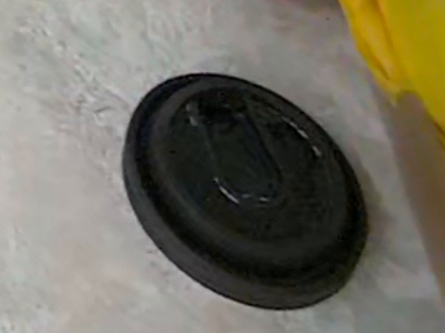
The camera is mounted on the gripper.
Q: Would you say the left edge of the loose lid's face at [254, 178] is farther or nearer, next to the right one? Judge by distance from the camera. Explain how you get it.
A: Normal (right, down, forward): x=0.16, y=-0.37, z=-0.92
Result: Nearer
